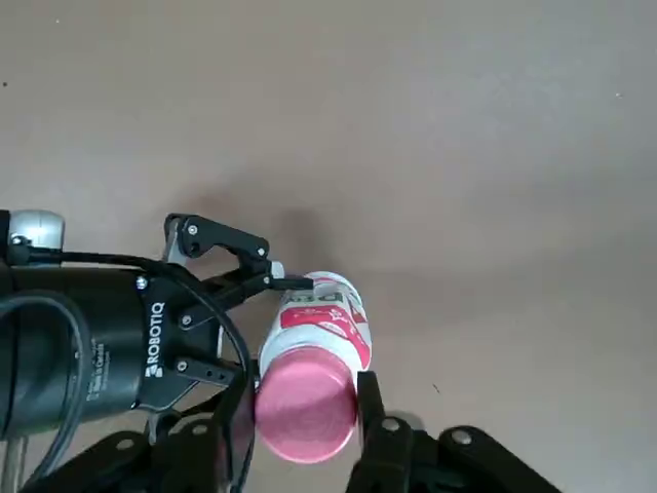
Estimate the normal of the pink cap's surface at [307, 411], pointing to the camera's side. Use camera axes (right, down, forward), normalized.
[-0.01, -0.03, -1.00]
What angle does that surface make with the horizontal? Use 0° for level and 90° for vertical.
8°
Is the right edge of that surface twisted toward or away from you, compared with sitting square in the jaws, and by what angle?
0°
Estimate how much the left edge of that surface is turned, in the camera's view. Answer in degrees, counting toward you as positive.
-4
